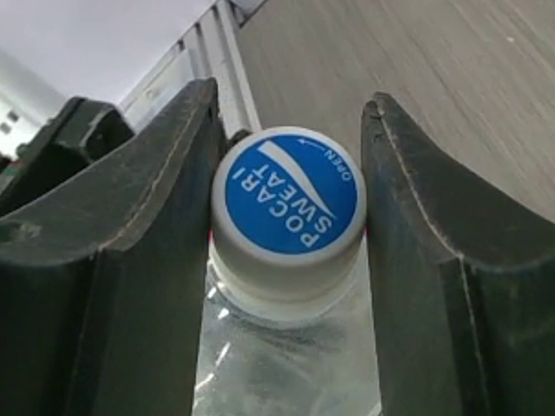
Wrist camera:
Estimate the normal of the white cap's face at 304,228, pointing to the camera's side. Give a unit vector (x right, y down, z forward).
[0.03, -0.44, -0.90]
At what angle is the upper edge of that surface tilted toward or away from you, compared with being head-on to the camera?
away by 25°
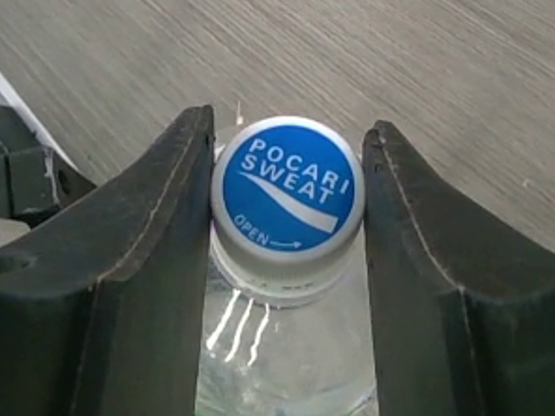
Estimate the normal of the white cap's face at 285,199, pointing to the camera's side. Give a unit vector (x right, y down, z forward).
[0.02, -0.28, -0.96]
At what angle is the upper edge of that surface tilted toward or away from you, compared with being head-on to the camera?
away by 17°
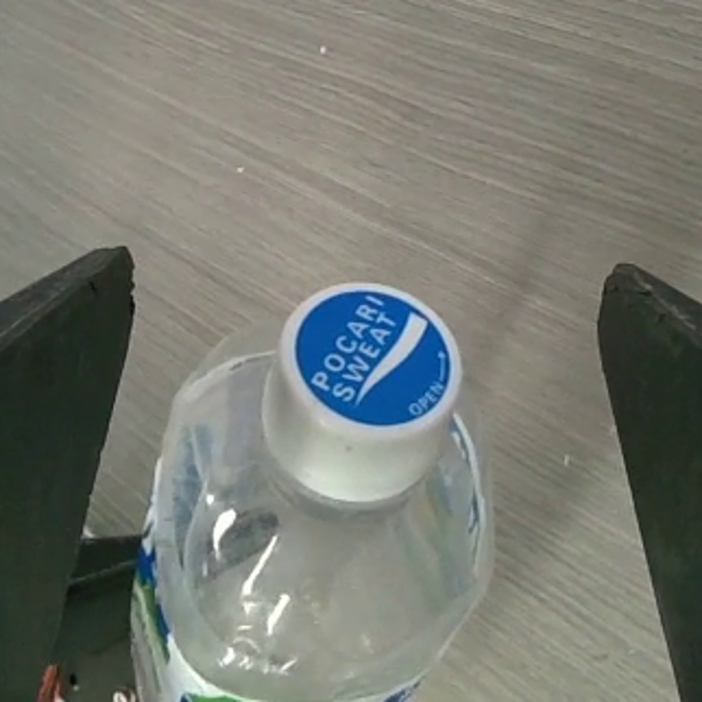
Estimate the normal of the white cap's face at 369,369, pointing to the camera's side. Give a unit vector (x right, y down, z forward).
[0.14, -0.54, -0.83]
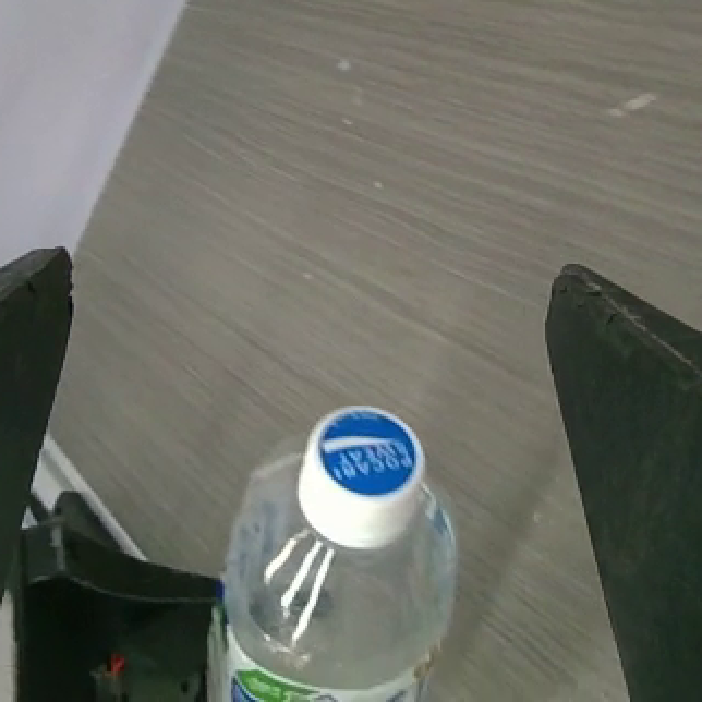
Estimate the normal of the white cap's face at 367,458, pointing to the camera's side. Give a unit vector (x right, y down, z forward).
[0.12, -0.64, -0.76]
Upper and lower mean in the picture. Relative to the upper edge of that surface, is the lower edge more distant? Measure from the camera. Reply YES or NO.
NO
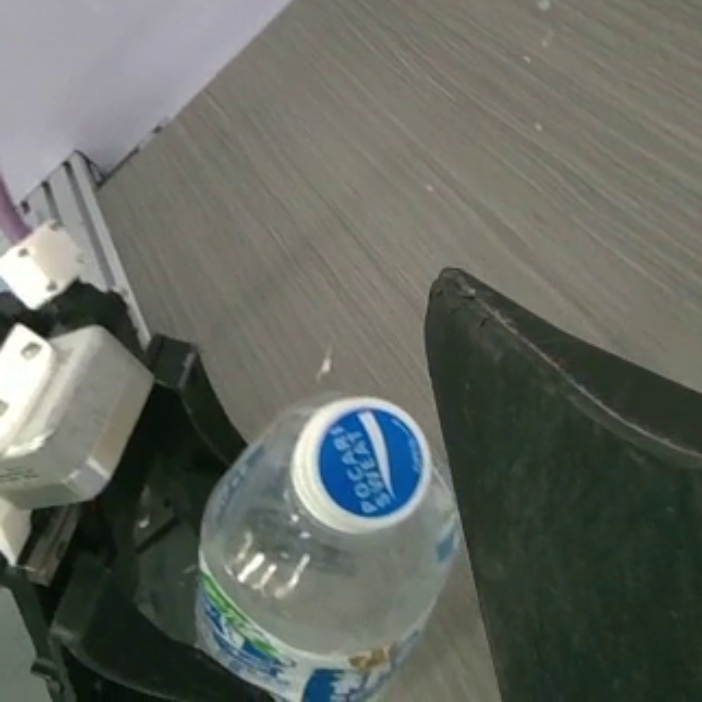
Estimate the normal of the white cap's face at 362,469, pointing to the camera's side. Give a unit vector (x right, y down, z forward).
[0.27, -0.05, -0.96]
